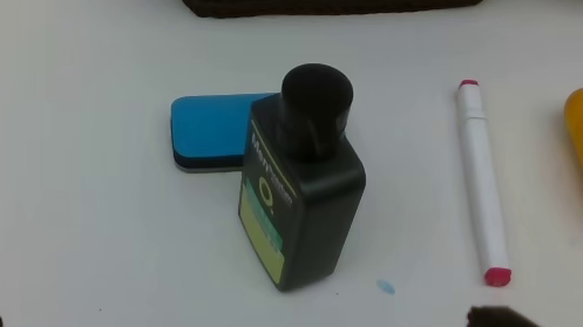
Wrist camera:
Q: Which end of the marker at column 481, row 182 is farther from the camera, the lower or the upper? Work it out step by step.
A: Ends: upper column 465, row 80; lower column 499, row 286
Axis, lower to upper (right, down, forward): x=0.03, y=-0.80, z=0.60
Result: upper
